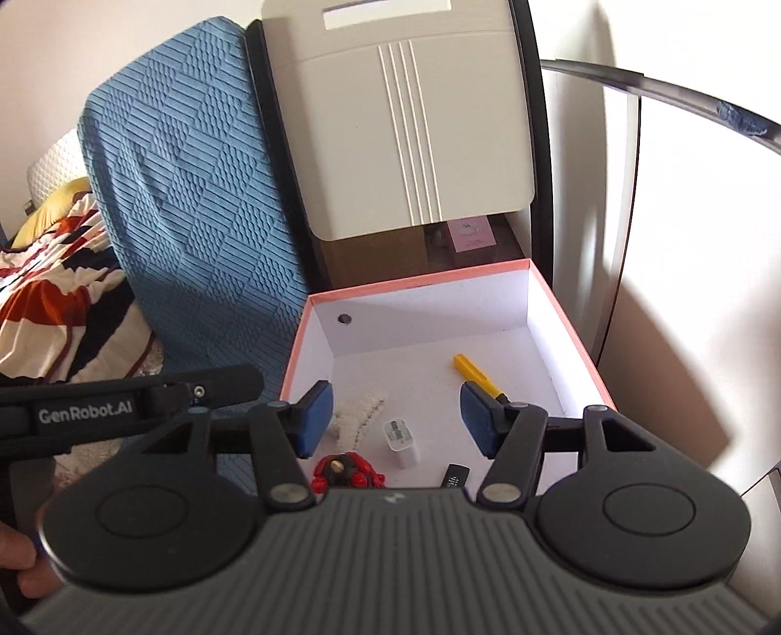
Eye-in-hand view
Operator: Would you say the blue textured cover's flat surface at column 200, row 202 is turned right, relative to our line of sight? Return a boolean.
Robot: false
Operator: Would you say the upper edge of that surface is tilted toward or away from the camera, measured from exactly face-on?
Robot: toward the camera
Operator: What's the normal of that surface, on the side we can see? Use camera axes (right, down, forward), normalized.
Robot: (-0.10, 0.56, -0.82)
